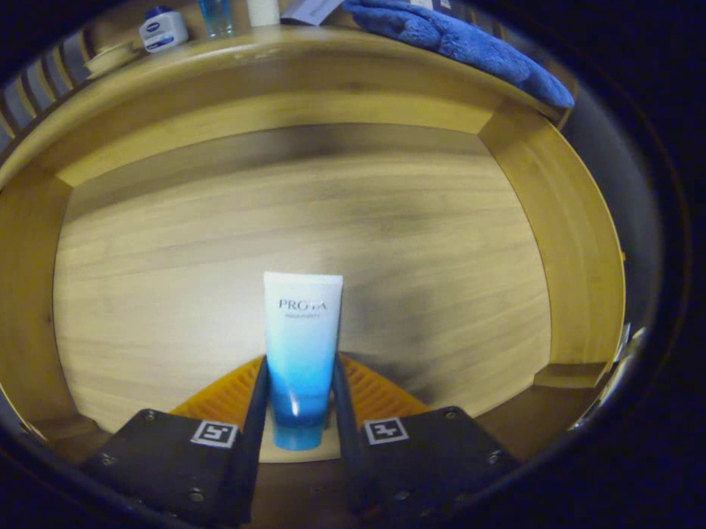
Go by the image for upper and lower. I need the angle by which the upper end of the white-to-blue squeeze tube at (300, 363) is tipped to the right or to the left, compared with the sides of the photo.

To the right by 2°.

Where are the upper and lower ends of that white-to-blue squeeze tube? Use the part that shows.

(304, 273) and (297, 451)

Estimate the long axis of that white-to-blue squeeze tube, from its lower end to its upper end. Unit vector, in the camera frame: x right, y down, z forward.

x=0.02, y=-1.00, z=0.05

